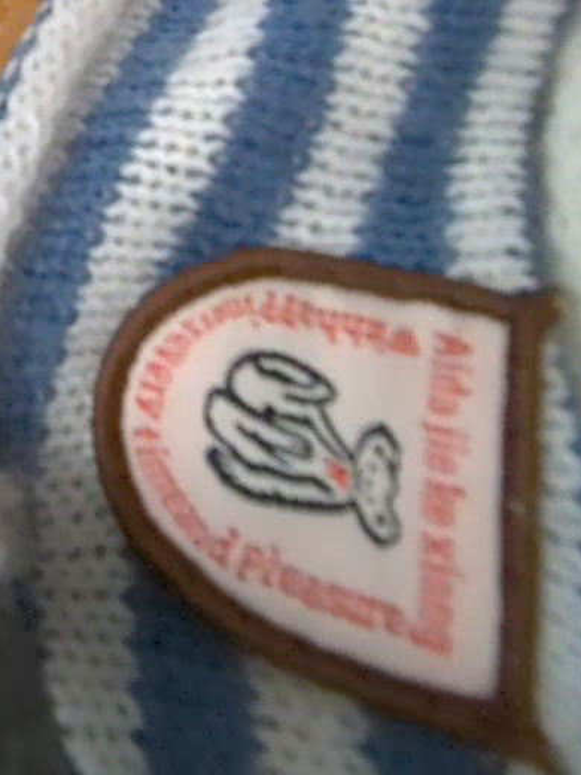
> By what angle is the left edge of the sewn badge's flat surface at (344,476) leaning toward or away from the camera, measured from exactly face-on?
15 degrees toward
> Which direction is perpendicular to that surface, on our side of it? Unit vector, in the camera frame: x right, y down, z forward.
x=0.22, y=-0.01, z=-0.98
